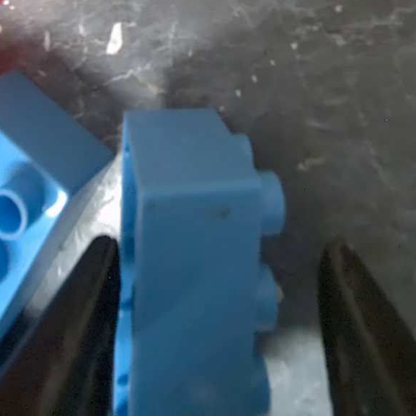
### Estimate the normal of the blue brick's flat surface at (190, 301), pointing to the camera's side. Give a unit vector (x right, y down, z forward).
[0.13, 0.51, -0.85]

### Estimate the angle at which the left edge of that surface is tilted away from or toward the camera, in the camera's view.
Toward by 7 degrees.

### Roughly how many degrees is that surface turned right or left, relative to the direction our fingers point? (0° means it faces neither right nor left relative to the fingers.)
Right by 9 degrees.

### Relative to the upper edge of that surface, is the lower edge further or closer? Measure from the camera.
Further.

